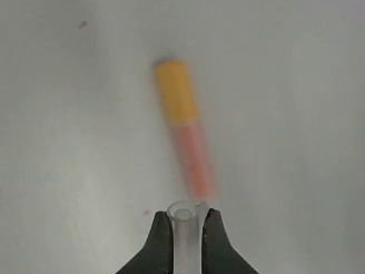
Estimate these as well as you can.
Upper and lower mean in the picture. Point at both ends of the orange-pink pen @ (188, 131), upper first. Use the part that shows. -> (169, 60) and (206, 201)
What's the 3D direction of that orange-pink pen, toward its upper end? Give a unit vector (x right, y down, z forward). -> [-0.24, -0.92, -0.31]
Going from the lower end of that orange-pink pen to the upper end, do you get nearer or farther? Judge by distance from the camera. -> Nearer
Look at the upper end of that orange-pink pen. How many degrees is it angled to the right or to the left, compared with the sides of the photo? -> To the left by 15°
